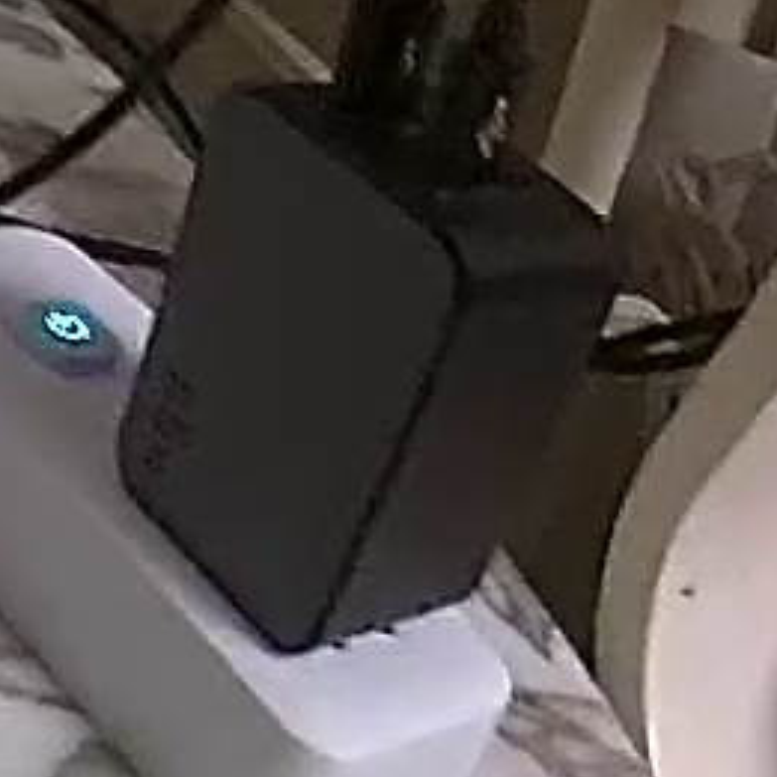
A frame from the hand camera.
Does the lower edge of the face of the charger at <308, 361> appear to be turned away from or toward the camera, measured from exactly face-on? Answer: away from the camera
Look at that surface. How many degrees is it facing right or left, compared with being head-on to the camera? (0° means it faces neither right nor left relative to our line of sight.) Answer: 41 degrees left
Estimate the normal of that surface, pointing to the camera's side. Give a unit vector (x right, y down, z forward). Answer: [-0.61, 0.16, -0.77]
